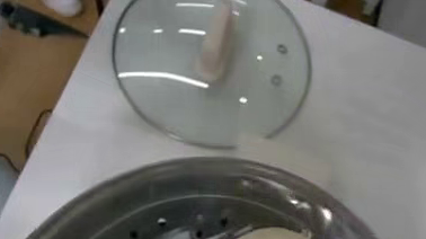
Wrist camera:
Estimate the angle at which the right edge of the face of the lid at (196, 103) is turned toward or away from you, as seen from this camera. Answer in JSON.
{"direction": "away", "degrees": 1}

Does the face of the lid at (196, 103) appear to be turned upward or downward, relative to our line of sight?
Up

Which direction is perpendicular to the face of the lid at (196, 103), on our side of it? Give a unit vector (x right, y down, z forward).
(0.05, -0.45, -0.89)

